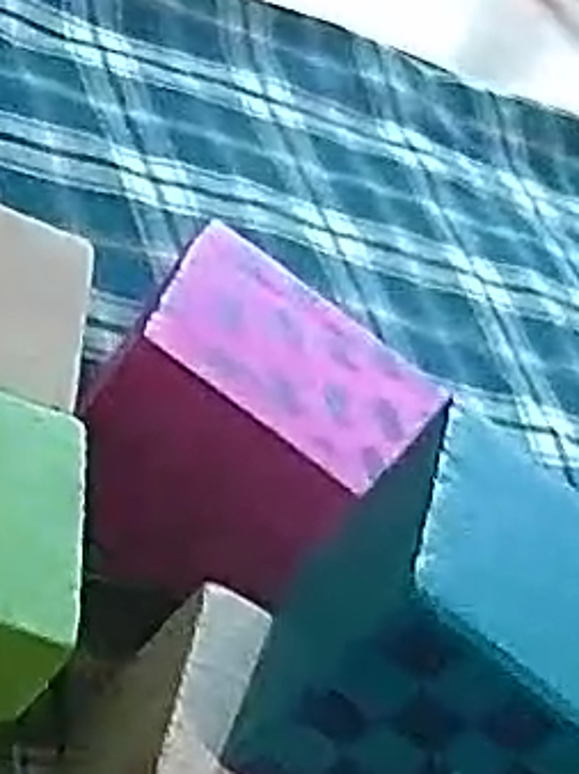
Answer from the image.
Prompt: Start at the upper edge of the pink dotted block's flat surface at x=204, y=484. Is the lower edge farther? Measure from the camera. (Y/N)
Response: Y

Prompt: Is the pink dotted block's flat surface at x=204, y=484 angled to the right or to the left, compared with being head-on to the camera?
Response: left

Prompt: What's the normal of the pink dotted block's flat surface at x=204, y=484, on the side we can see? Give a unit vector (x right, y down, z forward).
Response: (-0.22, 0.50, -0.84)

